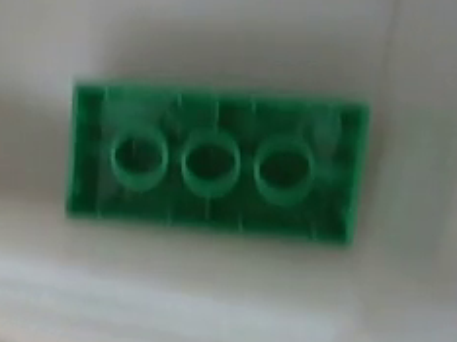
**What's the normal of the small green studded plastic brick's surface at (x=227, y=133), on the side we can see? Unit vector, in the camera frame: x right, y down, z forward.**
[0.01, 0.10, -0.99]

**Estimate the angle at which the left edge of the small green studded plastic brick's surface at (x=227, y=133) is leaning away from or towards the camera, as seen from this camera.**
0 degrees

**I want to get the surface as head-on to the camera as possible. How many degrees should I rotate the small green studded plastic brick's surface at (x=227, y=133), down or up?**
Turn it up by 3 degrees

